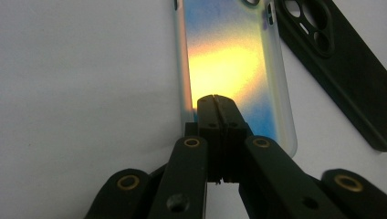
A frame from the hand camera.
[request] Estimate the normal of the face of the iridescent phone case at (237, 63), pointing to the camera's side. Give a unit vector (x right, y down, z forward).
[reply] (0.39, -0.19, -0.90)
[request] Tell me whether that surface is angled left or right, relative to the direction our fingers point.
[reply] Right.
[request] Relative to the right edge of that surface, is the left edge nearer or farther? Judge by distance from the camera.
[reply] Nearer.
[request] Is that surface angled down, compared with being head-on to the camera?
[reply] No.
